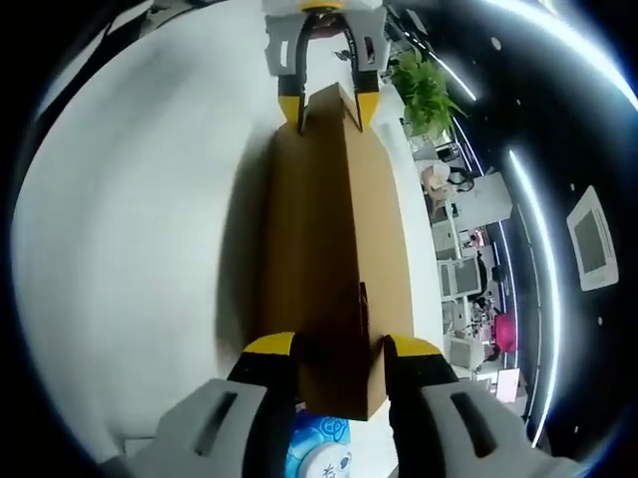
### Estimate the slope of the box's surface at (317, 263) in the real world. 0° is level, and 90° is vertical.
87 deg

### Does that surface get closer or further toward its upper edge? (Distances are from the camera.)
Further

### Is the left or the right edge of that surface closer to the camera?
Right

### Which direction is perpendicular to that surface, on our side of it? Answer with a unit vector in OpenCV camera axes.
[-0.63, -0.27, -0.73]

